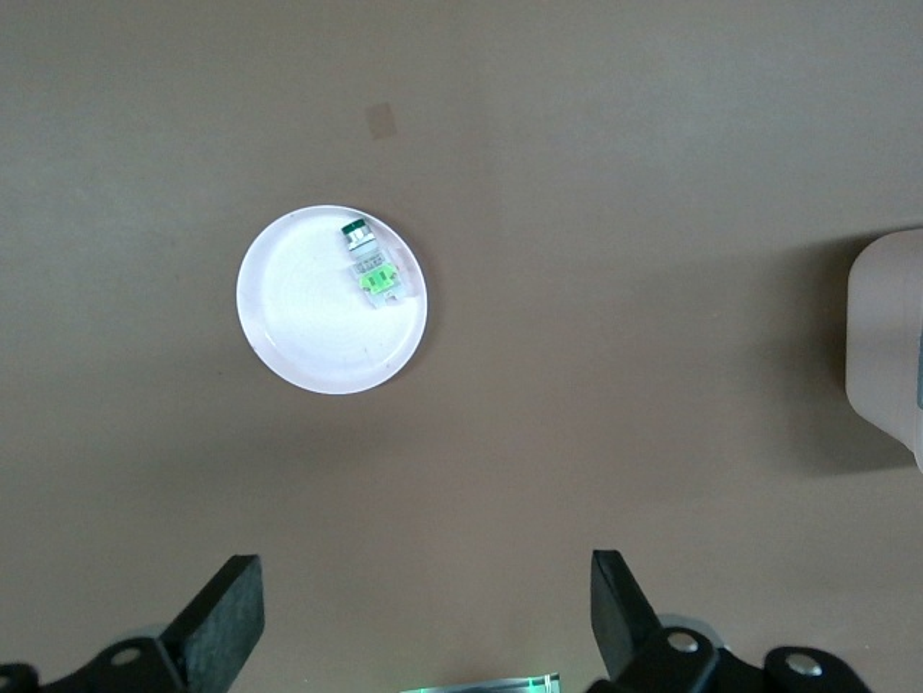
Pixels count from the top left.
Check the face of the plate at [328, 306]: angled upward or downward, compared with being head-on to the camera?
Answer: Down.
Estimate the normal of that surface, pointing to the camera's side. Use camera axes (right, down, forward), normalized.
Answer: x=0.00, y=0.23, z=-0.97
